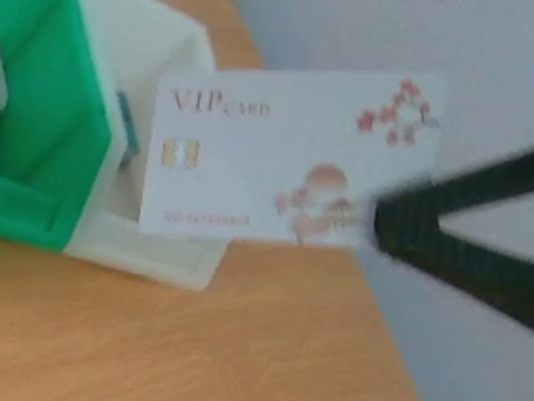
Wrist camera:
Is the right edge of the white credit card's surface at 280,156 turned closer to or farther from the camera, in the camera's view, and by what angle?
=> Farther from the camera by 6°
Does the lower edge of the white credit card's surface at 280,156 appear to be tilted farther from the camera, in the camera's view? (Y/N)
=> N
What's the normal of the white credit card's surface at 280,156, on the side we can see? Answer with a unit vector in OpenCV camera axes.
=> x=0.10, y=-0.24, z=-0.97
